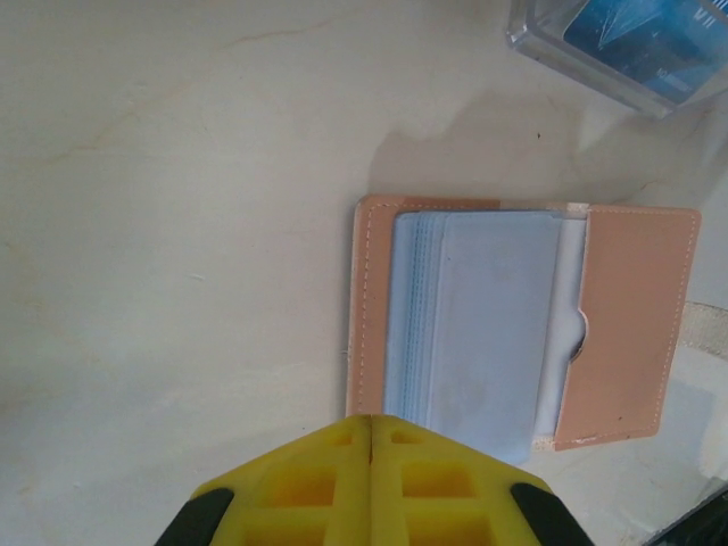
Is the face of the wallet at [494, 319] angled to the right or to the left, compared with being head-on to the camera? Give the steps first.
Normal (right, down, forward): (0.46, 0.20, -0.87)
Result: right
